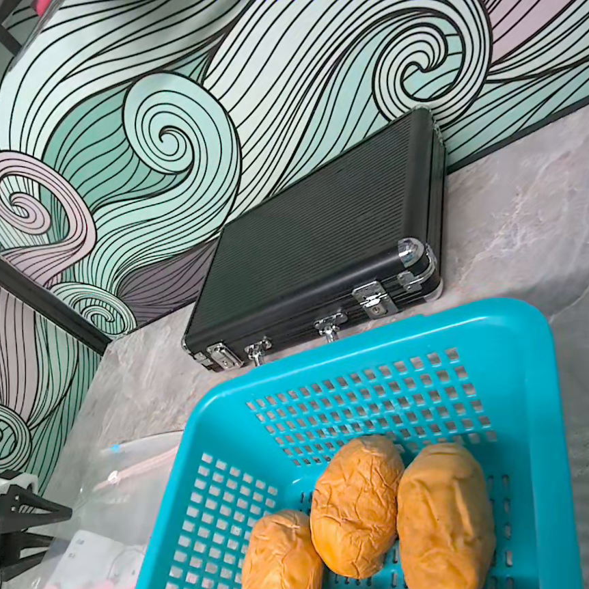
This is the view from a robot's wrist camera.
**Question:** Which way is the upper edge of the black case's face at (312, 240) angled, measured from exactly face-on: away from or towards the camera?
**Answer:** Away from the camera.

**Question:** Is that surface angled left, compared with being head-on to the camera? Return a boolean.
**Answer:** True

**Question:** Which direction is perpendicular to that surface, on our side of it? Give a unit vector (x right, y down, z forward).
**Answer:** [-0.57, -0.62, -0.54]

